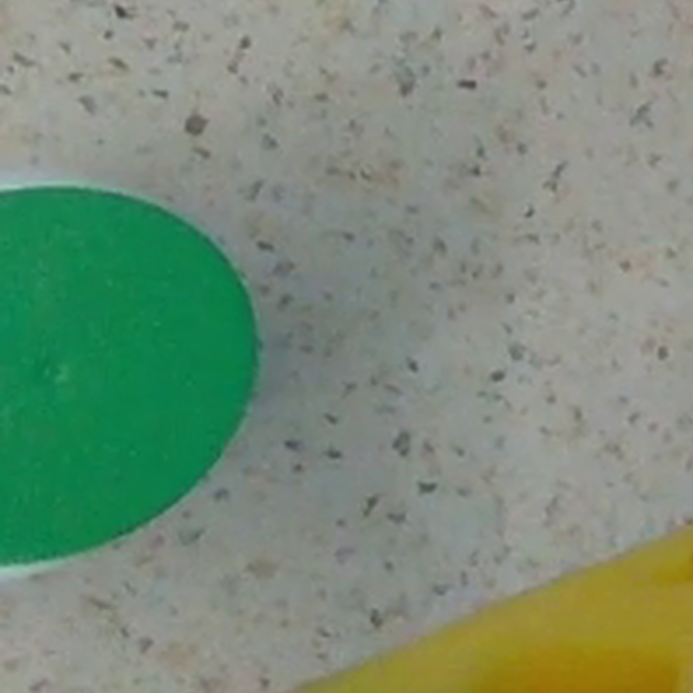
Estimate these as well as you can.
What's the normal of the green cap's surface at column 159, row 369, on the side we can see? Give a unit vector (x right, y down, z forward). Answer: x=0.32, y=0.01, z=-0.95
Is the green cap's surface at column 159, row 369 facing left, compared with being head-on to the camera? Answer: no
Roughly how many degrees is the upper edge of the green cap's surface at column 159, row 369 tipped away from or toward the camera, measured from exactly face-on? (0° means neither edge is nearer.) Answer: 1 degree toward
